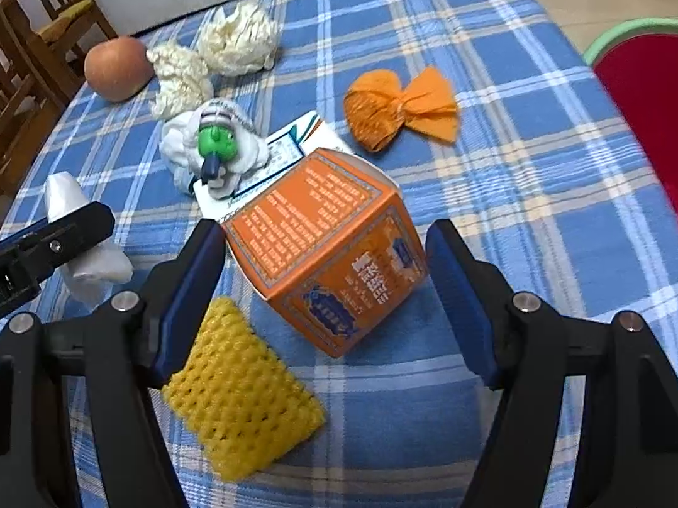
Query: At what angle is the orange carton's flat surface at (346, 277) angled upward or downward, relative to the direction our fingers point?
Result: 1° down.
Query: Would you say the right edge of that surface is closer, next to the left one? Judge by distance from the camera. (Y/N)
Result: N
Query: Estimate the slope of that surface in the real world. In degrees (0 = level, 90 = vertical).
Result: 75°.
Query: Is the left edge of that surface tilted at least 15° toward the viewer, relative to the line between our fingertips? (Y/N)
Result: Y
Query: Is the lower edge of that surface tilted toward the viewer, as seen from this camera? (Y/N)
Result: N
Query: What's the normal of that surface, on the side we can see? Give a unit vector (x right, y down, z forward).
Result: x=0.51, y=0.50, z=-0.70
